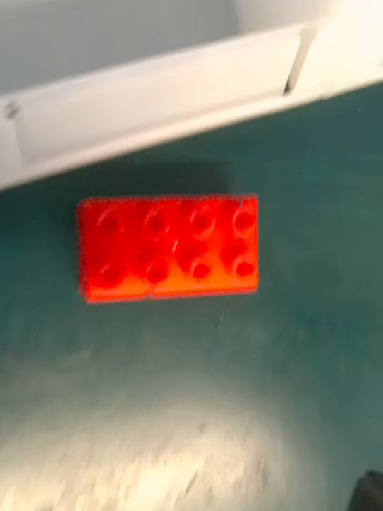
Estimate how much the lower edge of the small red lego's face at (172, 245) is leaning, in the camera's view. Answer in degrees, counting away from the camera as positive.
0

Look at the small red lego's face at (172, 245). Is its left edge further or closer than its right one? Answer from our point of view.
closer

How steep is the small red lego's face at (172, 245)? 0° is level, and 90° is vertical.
7 deg

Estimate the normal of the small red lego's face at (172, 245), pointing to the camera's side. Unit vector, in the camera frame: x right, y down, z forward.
x=0.33, y=0.02, z=-0.94

